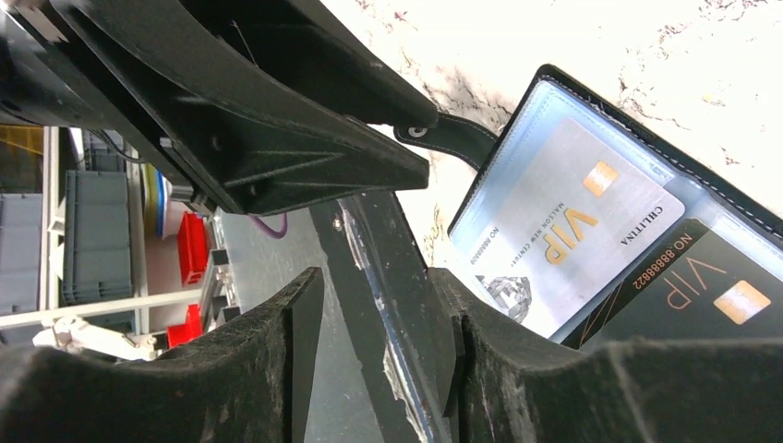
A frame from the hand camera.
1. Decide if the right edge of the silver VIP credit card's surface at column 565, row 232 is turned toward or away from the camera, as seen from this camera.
Toward
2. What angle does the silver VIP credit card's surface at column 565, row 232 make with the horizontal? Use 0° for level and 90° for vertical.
2°
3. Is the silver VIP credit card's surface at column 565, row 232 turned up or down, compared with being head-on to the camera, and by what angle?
Down by 8°
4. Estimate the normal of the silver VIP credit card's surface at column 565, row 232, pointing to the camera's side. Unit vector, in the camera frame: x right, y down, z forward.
[-0.82, 0.10, -0.56]
